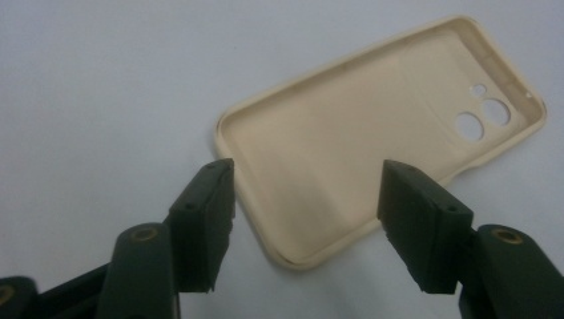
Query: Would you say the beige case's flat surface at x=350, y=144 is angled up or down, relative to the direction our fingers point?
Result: Up.
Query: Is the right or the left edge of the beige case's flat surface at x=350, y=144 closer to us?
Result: Left.
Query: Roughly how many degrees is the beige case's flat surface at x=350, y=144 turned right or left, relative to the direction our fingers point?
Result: Right by 7°.
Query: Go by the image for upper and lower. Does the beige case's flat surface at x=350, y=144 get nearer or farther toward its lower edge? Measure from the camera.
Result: Nearer.
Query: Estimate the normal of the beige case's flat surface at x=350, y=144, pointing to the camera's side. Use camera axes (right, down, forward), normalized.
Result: (0.11, -0.29, -0.95)
